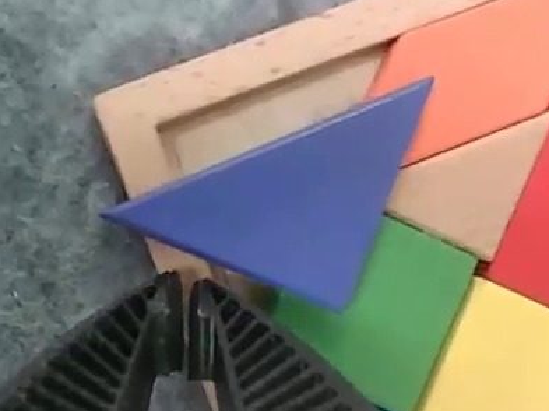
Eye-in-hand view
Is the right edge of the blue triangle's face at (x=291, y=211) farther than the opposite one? yep
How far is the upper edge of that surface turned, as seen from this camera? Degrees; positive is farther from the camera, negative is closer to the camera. -1
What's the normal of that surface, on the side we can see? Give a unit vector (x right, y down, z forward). x=0.21, y=0.01, z=-0.98
